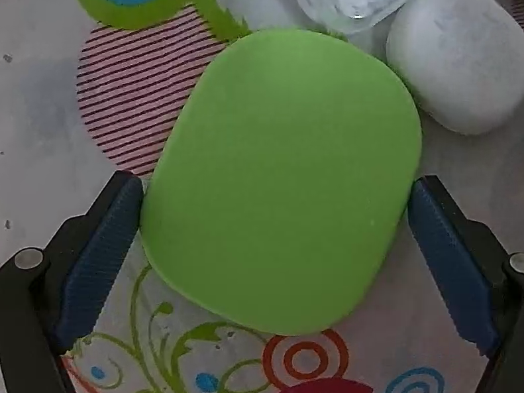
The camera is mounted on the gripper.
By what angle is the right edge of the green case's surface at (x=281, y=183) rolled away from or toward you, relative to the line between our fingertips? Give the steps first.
Normal (right, down, forward): x=-0.02, y=-0.02, z=-1.00
Line between the fingertips: x=1.00, y=0.01, z=-0.01
Result: 0°.
